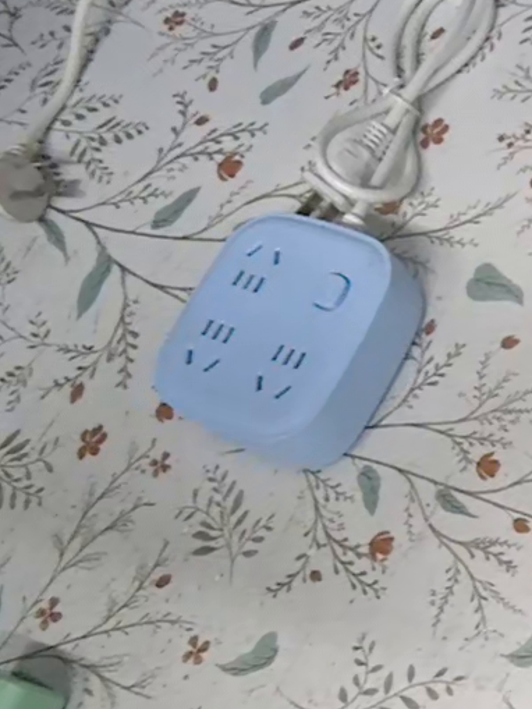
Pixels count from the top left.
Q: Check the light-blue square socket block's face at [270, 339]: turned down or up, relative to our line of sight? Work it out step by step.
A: Normal (right, down, forward): x=-0.58, y=-0.49, z=-0.65
Result: Up.
